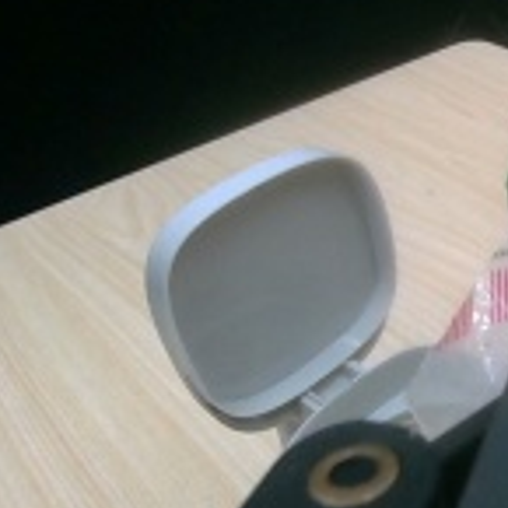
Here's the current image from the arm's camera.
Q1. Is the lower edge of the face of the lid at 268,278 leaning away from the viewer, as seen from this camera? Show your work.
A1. Normal (right, down, forward): x=0.60, y=0.35, z=-0.72
Result: Yes.

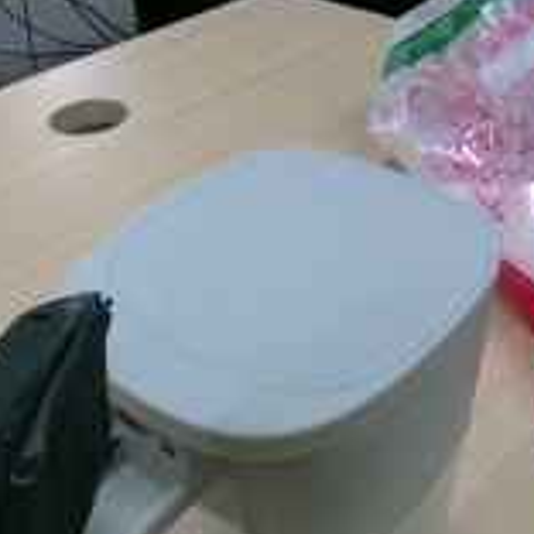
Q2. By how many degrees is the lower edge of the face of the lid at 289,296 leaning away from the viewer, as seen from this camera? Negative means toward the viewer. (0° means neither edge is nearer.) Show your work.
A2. Normal (right, down, forward): x=-0.05, y=-0.77, z=-0.63
Result: -48

